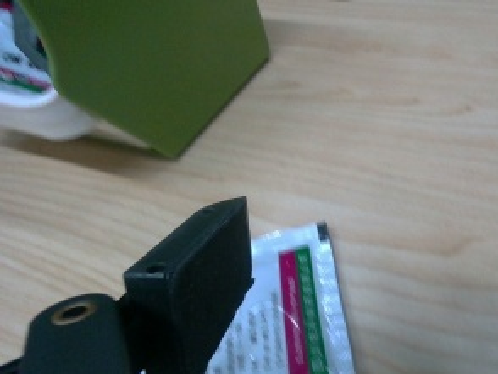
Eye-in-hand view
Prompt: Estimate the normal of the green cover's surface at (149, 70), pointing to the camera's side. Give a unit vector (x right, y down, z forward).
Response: x=0.82, y=0.20, z=-0.54

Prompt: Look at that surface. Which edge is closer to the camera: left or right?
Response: Left.

